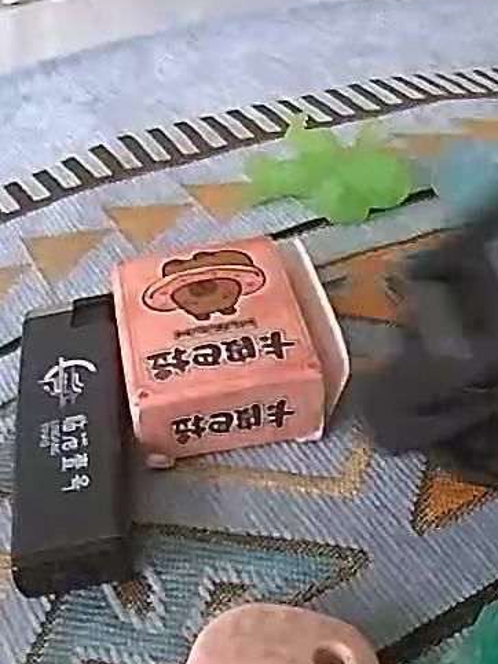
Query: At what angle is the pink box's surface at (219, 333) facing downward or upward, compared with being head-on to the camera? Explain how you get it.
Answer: Normal (right, down, forward): [-0.02, -0.77, -0.64]
Result: 50 degrees up.
